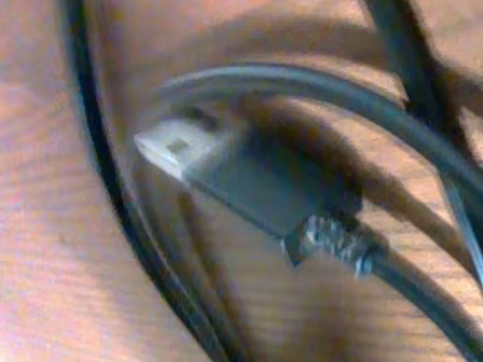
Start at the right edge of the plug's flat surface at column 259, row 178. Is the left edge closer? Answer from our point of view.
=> No.
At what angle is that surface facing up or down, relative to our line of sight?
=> Up by 39°.
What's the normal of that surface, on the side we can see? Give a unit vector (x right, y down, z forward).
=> (-0.38, -0.58, -0.72)
